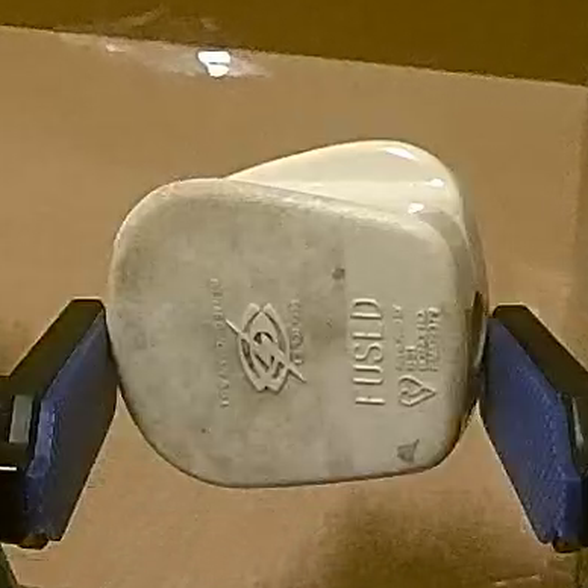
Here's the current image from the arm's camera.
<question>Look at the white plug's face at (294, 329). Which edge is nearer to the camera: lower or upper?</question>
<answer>upper</answer>
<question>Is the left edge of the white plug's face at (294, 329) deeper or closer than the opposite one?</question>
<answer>deeper</answer>
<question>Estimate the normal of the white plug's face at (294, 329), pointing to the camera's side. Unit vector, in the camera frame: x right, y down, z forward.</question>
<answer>(-0.21, 0.26, -0.94)</answer>
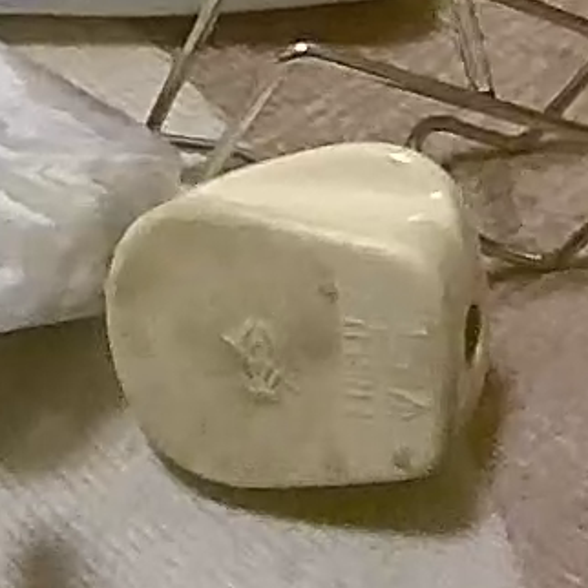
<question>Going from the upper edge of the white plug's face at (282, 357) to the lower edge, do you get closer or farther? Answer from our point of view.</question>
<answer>farther</answer>
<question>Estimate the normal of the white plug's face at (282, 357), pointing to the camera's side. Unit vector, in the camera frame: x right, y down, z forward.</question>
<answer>(-0.35, 0.40, -0.85)</answer>
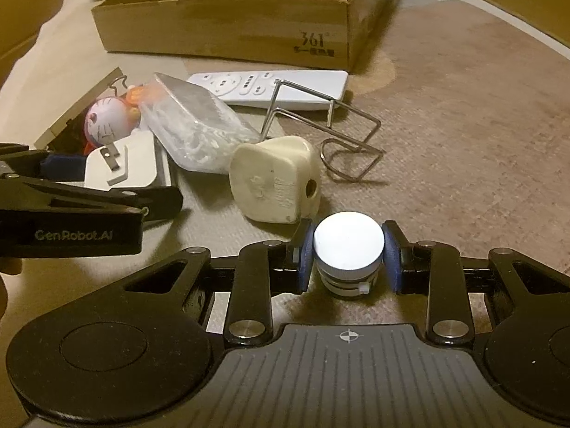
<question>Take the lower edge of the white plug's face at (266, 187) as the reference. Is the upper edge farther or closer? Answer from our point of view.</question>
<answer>closer</answer>
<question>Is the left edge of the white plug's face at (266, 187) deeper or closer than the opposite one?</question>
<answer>deeper</answer>
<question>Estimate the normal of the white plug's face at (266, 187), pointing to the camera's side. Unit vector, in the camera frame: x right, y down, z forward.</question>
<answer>(-0.62, 0.34, -0.71)</answer>
